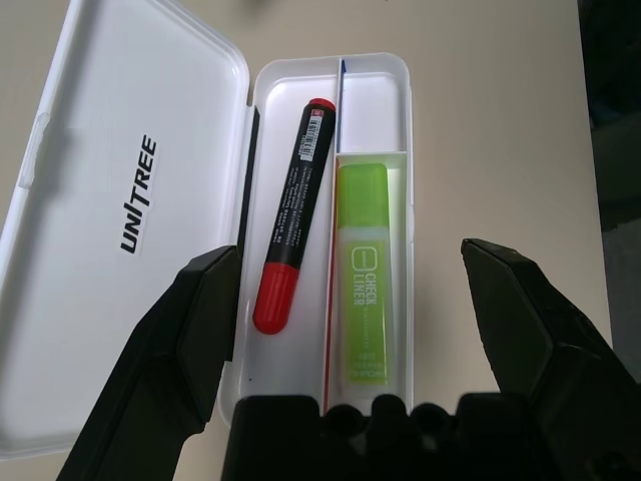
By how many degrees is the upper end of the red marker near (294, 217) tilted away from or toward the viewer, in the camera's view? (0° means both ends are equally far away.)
19° away.
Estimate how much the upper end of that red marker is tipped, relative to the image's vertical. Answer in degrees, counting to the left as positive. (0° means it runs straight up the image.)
-14
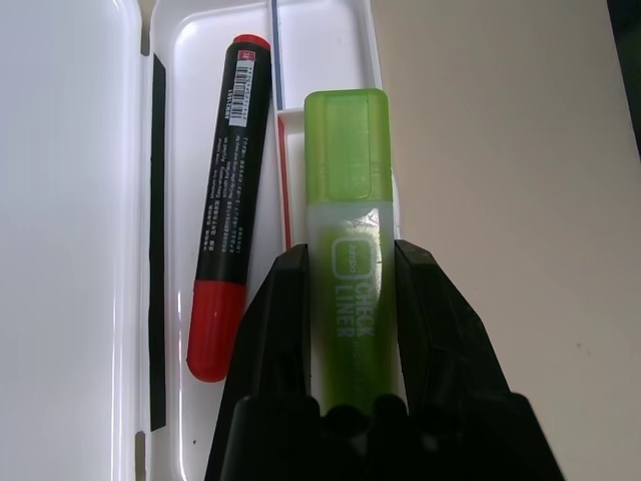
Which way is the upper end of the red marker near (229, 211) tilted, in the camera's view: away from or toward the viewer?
Away.
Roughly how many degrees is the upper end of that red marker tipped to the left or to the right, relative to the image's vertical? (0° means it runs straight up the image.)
7° right.
